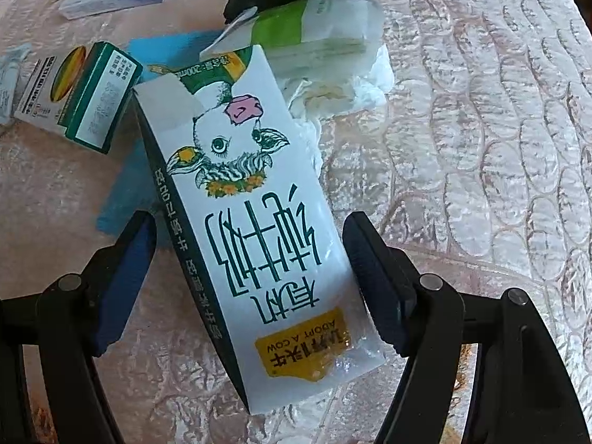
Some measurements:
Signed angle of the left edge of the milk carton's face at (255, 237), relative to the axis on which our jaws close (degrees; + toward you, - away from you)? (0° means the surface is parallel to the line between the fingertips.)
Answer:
0
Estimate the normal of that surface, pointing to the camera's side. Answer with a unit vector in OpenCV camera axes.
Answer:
x=0.16, y=-0.04, z=-0.99
